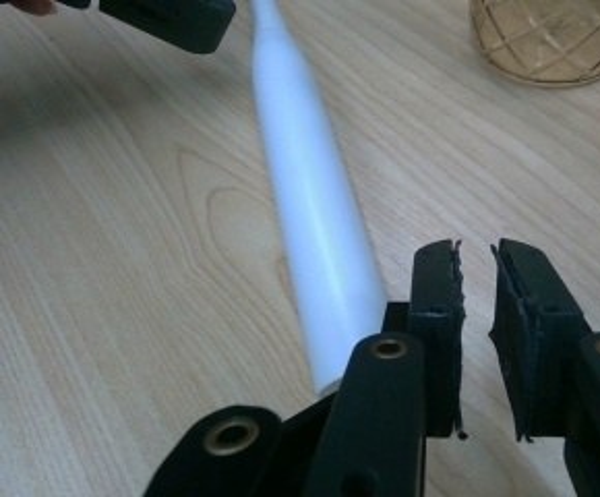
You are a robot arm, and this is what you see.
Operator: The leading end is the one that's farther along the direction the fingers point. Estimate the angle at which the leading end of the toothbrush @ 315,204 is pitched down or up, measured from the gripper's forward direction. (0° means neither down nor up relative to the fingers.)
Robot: 45 degrees up
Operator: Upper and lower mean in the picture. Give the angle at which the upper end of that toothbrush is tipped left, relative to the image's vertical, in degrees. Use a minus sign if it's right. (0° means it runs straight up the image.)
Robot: 15
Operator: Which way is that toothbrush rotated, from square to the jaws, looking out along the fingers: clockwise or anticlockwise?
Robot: anticlockwise
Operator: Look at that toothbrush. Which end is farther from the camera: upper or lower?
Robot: the upper end
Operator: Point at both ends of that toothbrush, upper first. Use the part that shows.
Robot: 261,0 and 364,383
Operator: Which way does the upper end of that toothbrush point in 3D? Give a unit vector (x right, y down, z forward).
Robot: x=-0.19, y=-0.84, z=0.51
